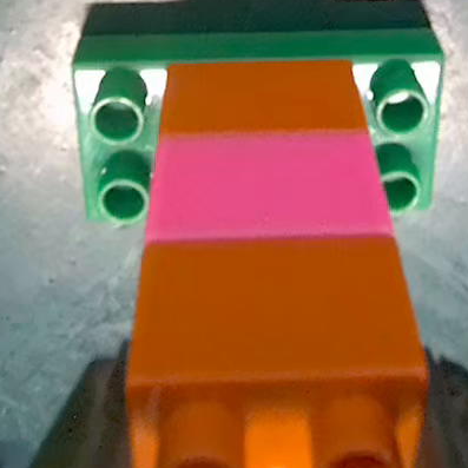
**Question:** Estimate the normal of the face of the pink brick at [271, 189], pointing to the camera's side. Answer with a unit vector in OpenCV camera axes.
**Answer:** [-0.01, -0.73, -0.69]

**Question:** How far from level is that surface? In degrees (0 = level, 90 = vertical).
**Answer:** 89 degrees

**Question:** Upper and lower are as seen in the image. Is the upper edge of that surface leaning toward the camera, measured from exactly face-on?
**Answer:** No

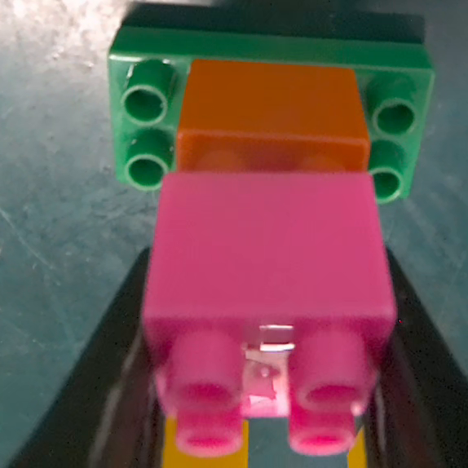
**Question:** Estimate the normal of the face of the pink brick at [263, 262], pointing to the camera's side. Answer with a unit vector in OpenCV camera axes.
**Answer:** [0.05, -0.53, -0.85]

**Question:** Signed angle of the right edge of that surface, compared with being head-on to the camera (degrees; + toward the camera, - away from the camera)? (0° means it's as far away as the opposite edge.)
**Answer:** -6

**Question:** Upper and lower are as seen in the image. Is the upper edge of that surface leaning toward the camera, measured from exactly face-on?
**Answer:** No

